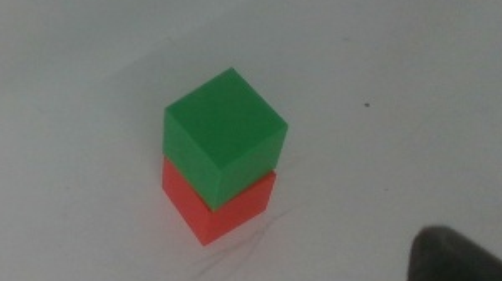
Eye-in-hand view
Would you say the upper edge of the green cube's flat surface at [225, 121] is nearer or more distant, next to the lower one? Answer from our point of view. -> More distant.
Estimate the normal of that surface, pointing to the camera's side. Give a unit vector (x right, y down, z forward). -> x=0.11, y=-0.37, z=-0.92
